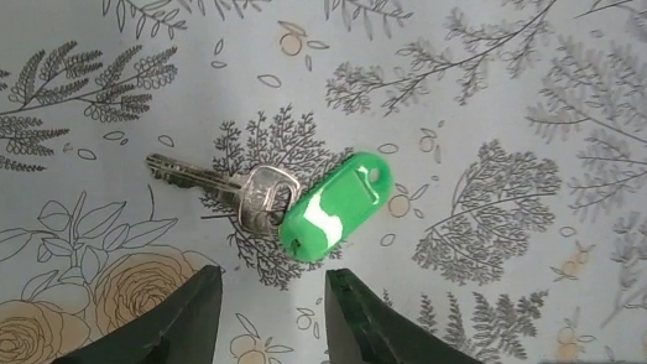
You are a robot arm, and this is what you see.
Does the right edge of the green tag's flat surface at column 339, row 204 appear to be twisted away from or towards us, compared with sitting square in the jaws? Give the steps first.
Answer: Normal (right, down, forward): [0.40, 0.06, -0.91]
Line between the fingertips: [1.00, 0.01, 0.09]
Result: away from us
